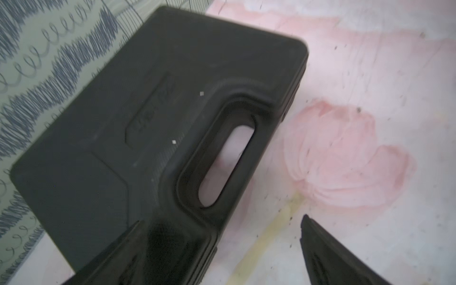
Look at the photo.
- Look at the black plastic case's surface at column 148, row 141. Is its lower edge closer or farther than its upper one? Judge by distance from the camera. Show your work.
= Normal (right, down, forward): x=-0.16, y=-0.35, z=-0.92
Result: closer
